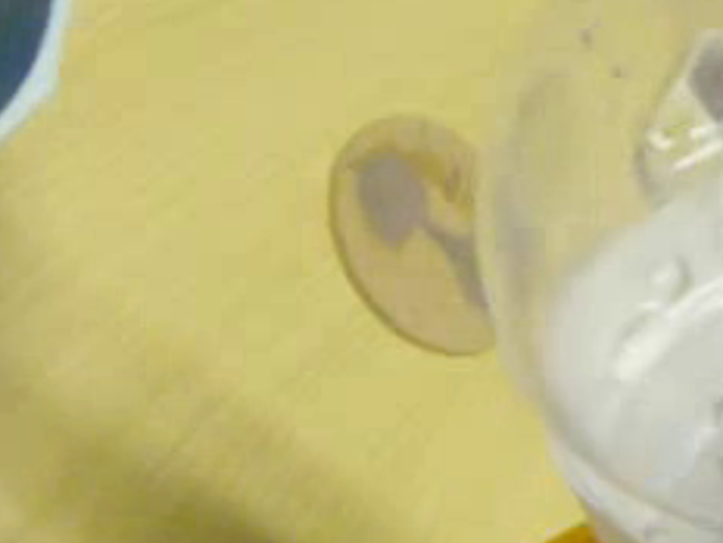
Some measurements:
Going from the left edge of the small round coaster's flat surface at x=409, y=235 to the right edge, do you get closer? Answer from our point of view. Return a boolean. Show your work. Normal (right, down, forward): (0.66, -0.32, -0.67)
Result: False
